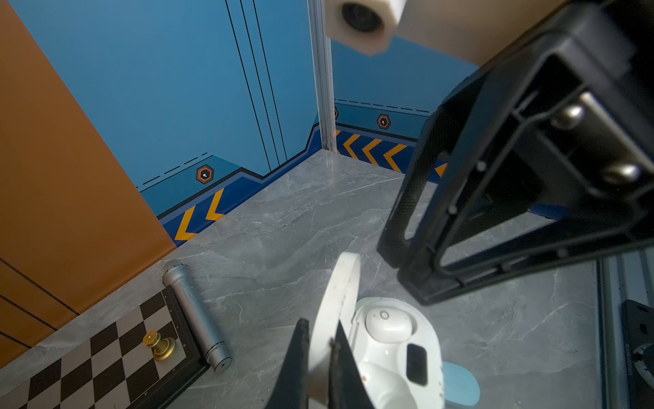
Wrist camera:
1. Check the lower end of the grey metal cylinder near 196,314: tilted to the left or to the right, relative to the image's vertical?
to the right
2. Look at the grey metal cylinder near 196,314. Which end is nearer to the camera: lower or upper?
the lower end
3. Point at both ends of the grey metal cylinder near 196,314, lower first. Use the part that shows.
225,369 and 169,261
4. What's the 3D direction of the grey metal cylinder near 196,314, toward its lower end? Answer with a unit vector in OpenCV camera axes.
x=0.71, y=0.45, z=-0.54
